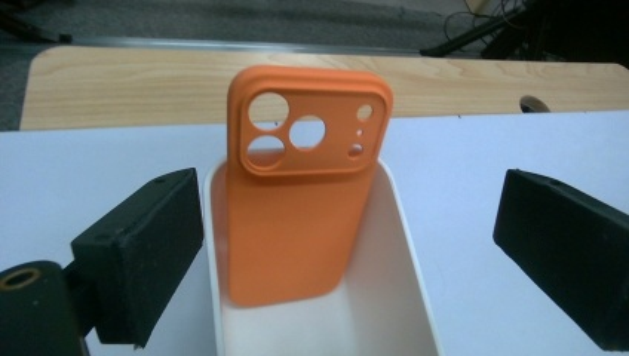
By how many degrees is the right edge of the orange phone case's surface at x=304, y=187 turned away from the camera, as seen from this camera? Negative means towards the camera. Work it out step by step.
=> Normal (right, down, forward): (0.26, 0.59, -0.76)
Result: 17
